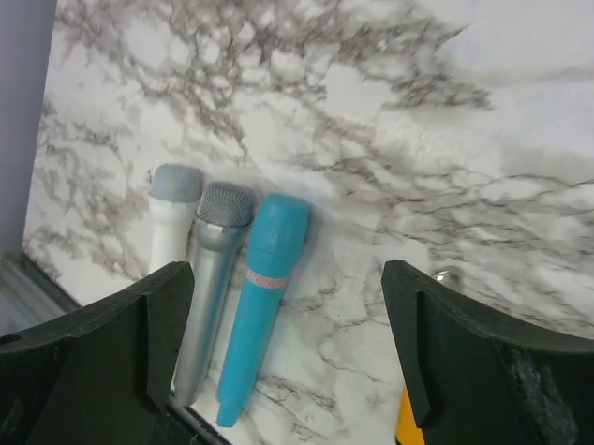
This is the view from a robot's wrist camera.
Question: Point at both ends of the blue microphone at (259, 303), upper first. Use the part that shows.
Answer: (290, 196) and (223, 426)

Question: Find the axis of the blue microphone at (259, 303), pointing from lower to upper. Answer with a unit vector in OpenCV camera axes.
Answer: (0.28, -0.90, -0.33)

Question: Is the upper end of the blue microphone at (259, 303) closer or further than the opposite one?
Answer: closer

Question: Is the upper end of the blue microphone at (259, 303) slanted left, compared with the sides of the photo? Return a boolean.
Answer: false

